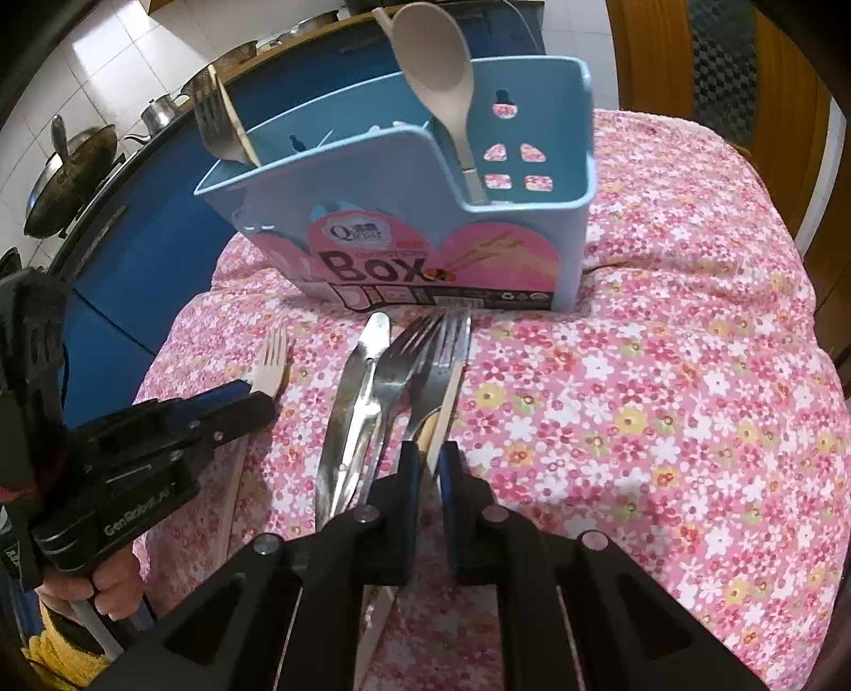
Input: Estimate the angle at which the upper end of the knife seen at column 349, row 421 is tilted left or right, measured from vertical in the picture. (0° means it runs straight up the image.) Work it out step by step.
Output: Ends: upper column 377, row 311; lower column 326, row 532
Result: 13° right
